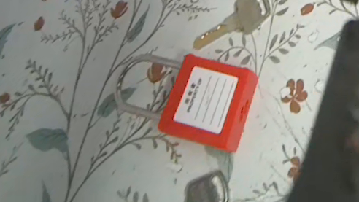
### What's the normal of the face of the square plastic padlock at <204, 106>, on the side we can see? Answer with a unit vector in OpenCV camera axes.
x=-0.37, y=-0.18, z=-0.91

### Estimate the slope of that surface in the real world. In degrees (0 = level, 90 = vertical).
1°

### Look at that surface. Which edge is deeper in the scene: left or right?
left

